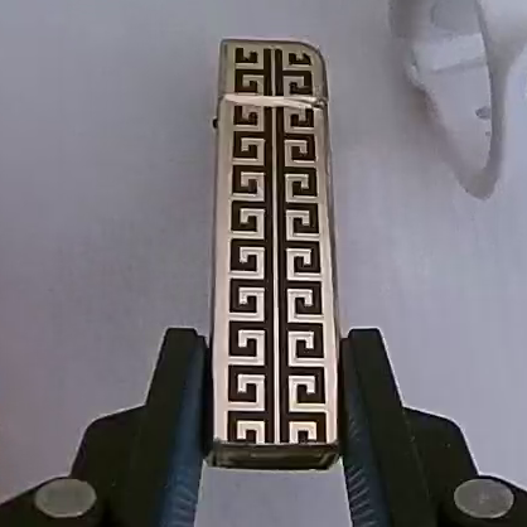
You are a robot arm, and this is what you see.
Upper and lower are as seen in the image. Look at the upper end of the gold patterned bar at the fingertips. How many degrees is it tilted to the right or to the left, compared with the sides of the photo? left by 2 degrees
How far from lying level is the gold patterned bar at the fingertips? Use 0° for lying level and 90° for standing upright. 17 degrees
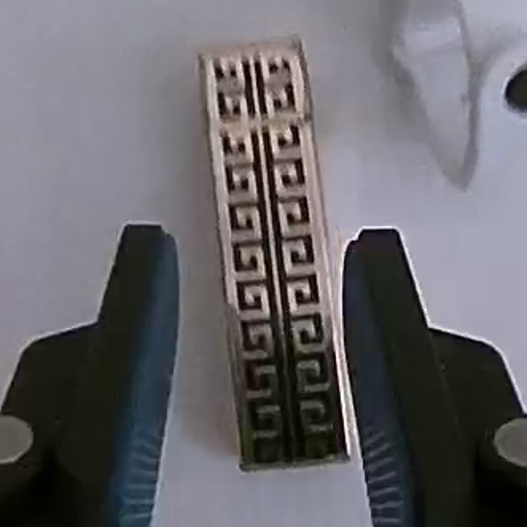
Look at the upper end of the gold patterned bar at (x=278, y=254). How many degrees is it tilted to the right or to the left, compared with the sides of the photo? left by 6 degrees
